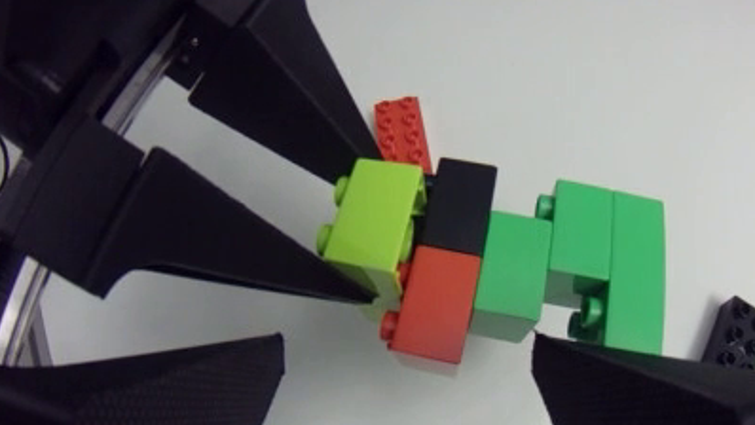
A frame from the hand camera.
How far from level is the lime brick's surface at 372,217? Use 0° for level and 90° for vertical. 3°.
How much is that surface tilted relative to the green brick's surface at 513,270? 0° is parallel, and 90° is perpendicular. 2°.
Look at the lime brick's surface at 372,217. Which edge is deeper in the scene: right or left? Left.
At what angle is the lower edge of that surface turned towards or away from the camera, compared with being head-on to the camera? Towards by 27°.
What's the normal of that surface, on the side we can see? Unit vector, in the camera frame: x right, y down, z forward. x=-0.17, y=-0.46, z=-0.87
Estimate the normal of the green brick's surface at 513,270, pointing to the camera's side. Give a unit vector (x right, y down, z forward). x=-0.16, y=-0.48, z=-0.86
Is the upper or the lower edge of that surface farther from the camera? Upper.
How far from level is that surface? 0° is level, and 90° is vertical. 3°.
